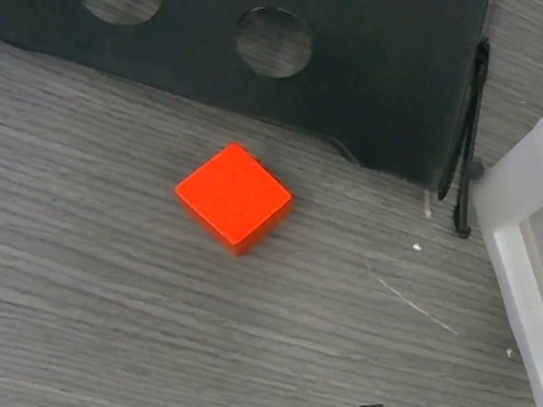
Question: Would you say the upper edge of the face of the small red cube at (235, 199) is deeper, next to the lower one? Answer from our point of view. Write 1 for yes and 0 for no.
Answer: 1

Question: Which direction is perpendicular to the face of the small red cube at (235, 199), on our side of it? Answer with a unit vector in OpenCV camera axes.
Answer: (-0.01, -0.23, -0.97)

